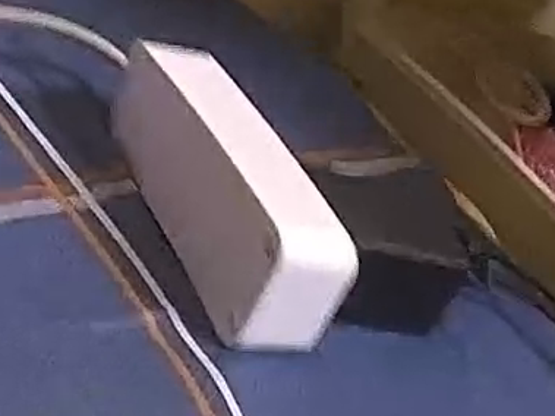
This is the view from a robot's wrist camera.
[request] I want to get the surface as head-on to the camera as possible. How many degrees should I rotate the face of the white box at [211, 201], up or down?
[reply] turn it down by 7°
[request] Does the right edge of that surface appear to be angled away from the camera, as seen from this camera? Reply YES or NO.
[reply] NO
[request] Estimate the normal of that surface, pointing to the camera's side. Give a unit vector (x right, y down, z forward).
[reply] [-0.81, -0.08, -0.58]
